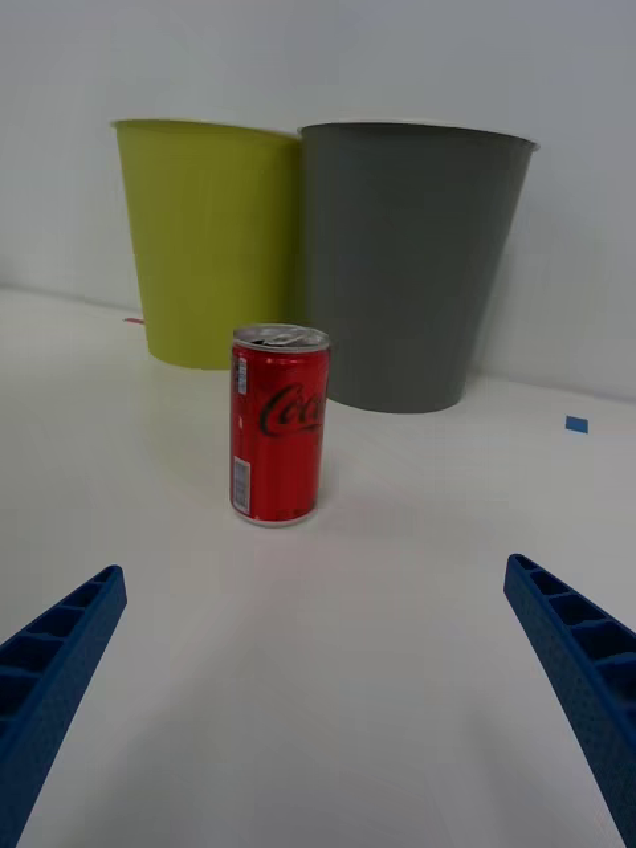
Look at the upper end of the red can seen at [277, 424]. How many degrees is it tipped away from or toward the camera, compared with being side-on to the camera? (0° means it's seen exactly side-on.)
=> 25° toward
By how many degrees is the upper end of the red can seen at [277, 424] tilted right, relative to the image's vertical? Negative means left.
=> 5
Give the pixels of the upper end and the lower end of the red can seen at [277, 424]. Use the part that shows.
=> [285, 324] and [269, 524]
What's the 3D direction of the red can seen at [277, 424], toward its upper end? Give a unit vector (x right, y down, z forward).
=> x=0.10, y=-0.91, z=-0.39
